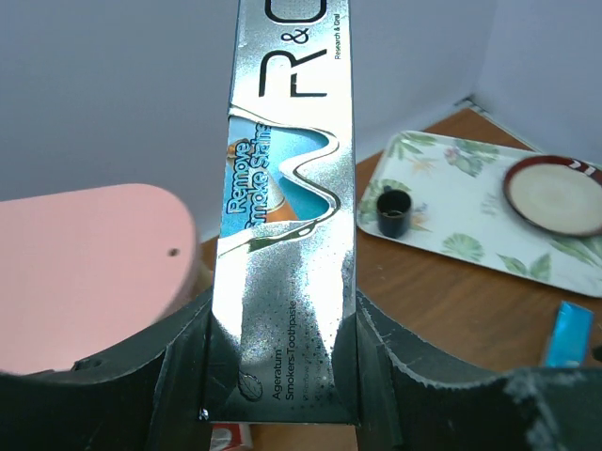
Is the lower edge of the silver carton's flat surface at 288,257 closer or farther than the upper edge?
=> Closer
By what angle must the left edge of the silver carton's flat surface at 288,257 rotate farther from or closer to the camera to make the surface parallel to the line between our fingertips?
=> Turn it 3° closer to the camera
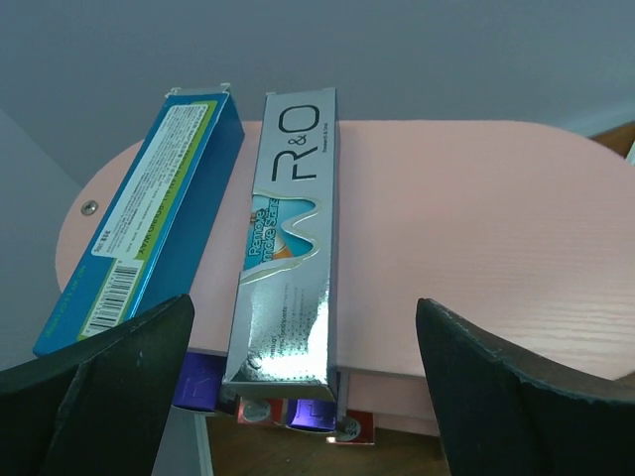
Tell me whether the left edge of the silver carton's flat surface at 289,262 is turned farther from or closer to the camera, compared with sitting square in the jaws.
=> Farther
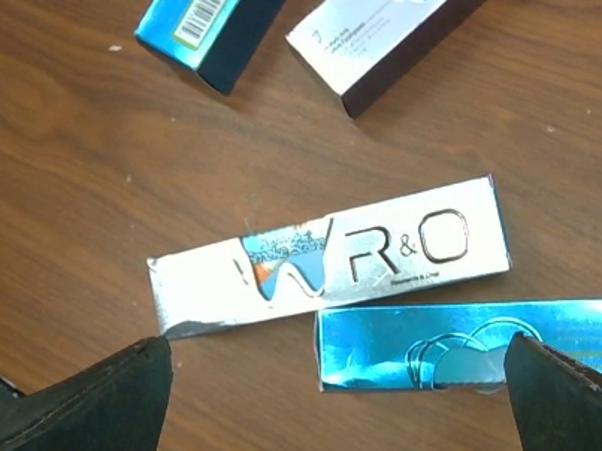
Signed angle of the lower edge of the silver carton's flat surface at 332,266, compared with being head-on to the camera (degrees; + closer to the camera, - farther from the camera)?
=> 6
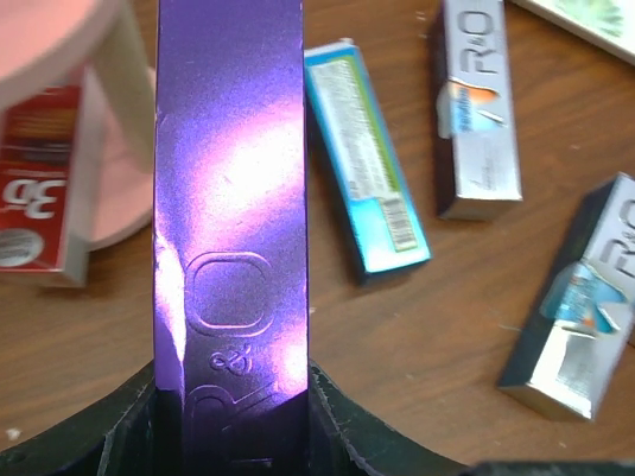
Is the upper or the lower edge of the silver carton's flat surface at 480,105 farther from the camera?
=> Upper
